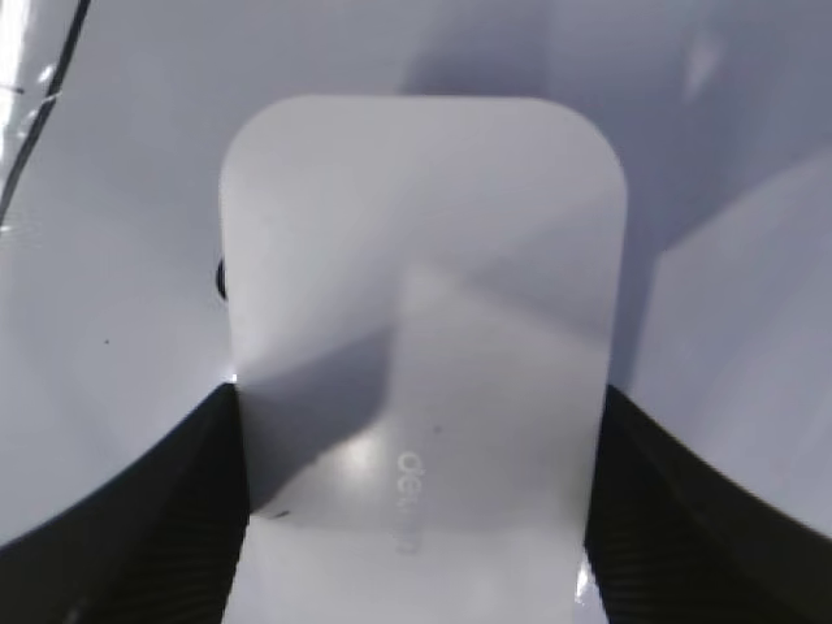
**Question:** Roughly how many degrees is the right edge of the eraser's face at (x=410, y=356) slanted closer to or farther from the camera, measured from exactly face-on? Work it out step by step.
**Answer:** Normal (right, down, forward): (-0.06, 0.35, -0.93)
Result: Closer by 4°.

